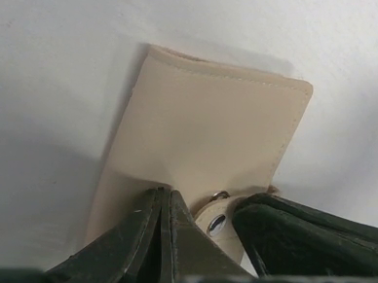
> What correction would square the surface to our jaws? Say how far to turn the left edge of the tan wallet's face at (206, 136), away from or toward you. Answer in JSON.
{"turn": "away", "degrees": 33}
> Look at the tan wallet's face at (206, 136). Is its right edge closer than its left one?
no
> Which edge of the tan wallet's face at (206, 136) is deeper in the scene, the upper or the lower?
lower
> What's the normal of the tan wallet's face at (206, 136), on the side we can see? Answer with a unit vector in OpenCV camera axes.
x=0.56, y=0.40, z=-0.73
